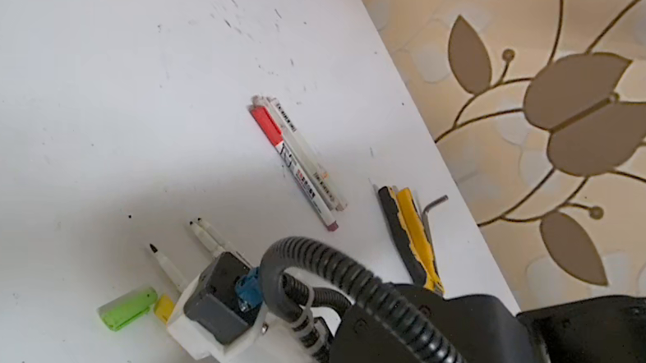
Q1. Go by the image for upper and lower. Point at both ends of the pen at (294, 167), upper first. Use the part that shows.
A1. (253, 104) and (335, 229)

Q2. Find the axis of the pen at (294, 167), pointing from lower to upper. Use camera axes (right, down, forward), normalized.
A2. x=-0.57, y=-0.82, z=-0.06

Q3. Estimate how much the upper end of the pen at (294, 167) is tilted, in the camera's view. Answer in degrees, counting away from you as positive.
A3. 0

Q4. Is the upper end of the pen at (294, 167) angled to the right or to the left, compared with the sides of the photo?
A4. To the left.

